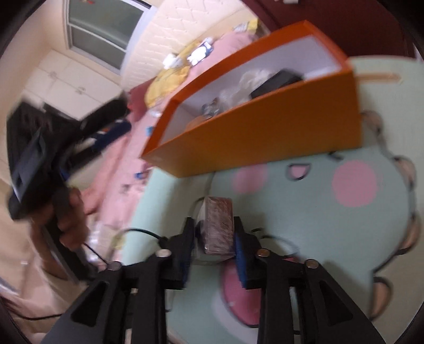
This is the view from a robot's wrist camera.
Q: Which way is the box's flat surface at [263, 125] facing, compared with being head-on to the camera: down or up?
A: Down.
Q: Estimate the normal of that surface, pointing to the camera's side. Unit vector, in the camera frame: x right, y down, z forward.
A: x=-0.19, y=0.92, z=-0.35
